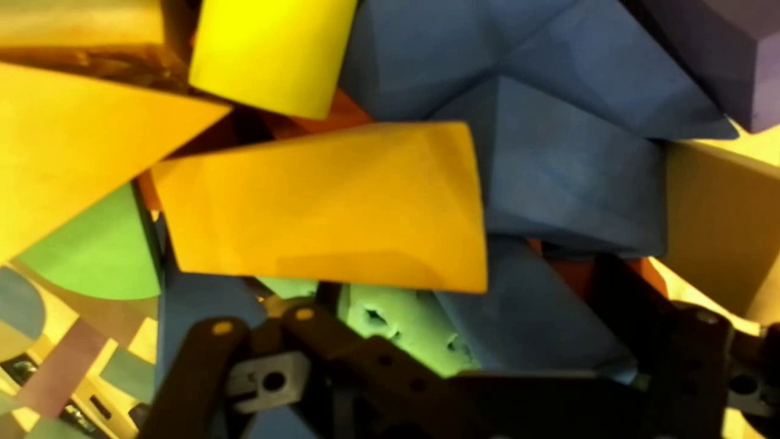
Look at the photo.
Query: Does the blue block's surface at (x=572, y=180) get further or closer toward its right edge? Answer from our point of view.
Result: Further
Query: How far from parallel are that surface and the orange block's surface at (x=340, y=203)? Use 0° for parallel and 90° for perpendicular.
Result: 40°
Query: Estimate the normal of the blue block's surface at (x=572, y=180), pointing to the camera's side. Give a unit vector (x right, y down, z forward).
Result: (0.32, -0.02, -0.95)
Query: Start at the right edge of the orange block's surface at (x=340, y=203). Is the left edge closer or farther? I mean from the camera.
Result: Farther
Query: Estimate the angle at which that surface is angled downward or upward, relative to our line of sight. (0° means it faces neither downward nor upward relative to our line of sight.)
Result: 22° down
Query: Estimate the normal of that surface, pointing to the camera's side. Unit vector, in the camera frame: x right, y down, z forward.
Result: (-0.23, 0.39, -0.89)
